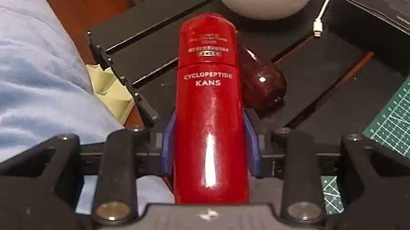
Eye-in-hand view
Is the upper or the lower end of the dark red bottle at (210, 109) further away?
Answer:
Upper.
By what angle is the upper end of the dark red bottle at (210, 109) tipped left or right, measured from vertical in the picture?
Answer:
0°.
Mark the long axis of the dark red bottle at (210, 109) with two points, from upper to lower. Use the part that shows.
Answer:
(210, 13) and (209, 204)
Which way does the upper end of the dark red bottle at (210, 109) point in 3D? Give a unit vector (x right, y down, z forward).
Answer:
[0.01, -0.90, 0.43]
